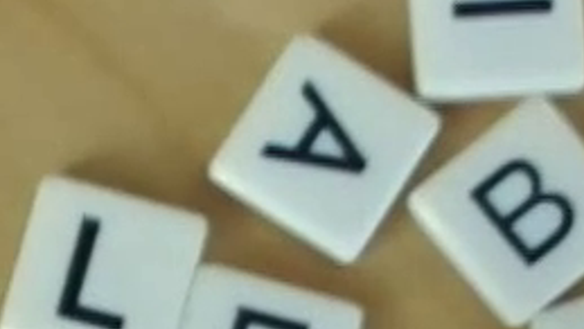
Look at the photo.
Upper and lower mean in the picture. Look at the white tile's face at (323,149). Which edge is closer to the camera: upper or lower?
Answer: Lower
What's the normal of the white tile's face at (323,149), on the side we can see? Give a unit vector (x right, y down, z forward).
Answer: [0.10, -0.22, -0.97]
